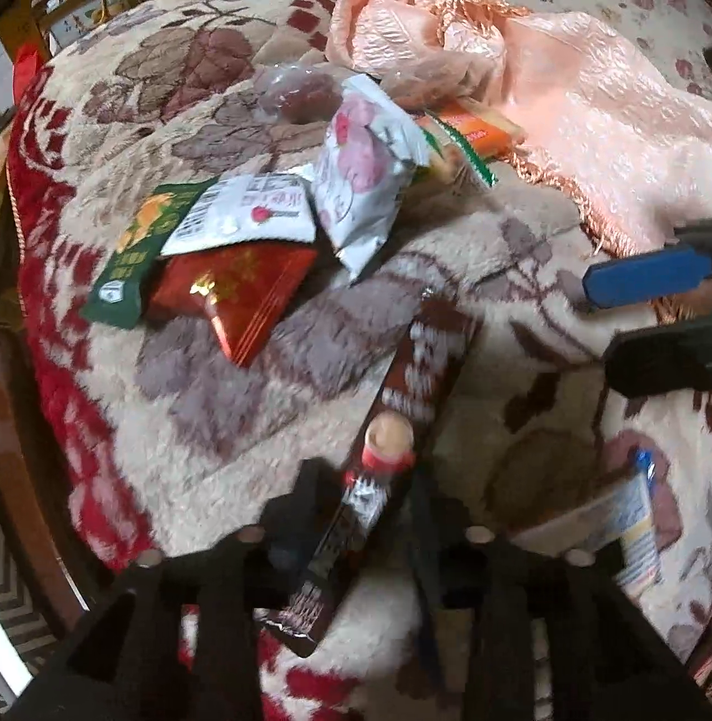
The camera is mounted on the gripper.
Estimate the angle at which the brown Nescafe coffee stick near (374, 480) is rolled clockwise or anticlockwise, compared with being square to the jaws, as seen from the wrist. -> 26 degrees clockwise.
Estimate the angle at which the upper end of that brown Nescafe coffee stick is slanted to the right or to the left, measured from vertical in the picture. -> 24 degrees right.
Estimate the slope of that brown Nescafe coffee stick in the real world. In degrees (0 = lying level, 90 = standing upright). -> 2 degrees.
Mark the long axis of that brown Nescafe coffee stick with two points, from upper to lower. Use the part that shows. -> (448, 301) and (291, 651)
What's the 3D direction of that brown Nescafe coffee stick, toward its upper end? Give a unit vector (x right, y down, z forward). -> [0.41, -0.88, 0.25]
